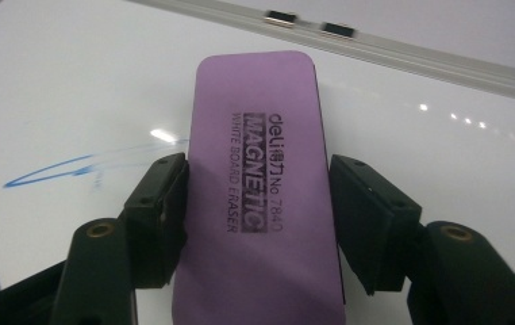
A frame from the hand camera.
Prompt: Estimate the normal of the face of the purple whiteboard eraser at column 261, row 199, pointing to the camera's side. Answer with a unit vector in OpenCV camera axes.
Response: x=-0.03, y=-0.40, z=-0.92

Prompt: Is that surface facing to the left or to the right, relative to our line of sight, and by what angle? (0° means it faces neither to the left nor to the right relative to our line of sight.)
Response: left by 1 degree

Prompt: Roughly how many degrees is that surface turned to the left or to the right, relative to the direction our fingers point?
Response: left by 10 degrees

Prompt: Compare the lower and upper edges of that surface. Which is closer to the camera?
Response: lower

